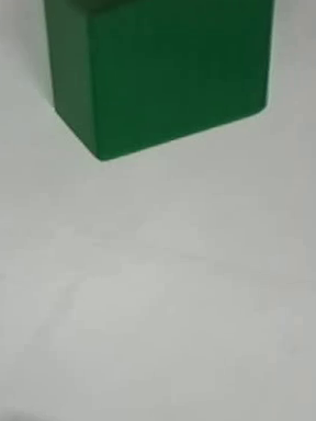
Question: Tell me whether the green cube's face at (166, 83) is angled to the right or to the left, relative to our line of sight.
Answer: right

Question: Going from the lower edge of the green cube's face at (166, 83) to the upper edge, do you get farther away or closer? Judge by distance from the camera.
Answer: closer

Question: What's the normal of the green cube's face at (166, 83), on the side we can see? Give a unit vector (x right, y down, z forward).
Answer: [0.36, 0.52, -0.78]

